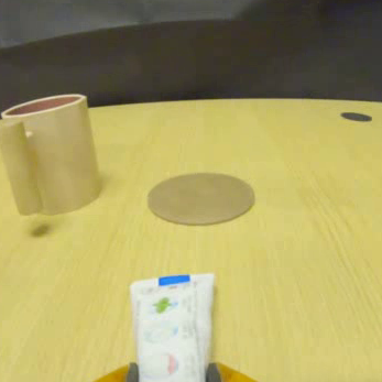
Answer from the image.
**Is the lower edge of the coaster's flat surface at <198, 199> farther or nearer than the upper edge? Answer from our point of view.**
Nearer.

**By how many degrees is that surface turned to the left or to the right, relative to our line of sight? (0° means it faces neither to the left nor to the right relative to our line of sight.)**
Left by 6 deg.

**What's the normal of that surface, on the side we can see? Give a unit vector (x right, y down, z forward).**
(-0.06, -0.88, -0.48)

